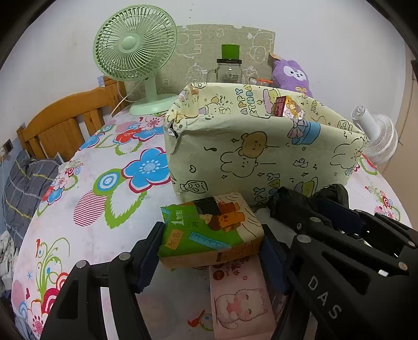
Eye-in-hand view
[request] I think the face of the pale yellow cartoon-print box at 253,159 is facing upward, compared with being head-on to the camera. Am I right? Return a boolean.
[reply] false
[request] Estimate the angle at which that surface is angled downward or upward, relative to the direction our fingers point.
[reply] 30° down
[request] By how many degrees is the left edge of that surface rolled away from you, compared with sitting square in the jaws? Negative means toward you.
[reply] -3
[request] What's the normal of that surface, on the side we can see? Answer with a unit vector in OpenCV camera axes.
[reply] x=0.05, y=0.66, z=-0.75
